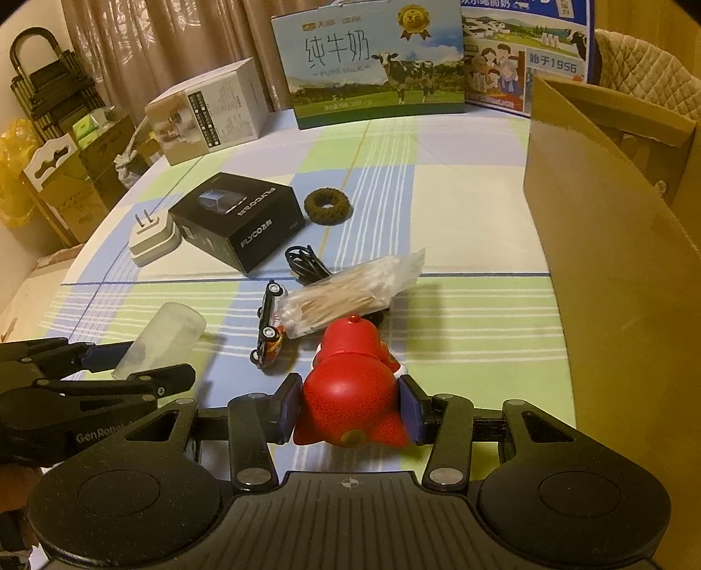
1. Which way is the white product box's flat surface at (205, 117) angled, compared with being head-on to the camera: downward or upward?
down
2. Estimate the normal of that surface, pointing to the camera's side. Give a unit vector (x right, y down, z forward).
[0.06, 0.75, -0.66]
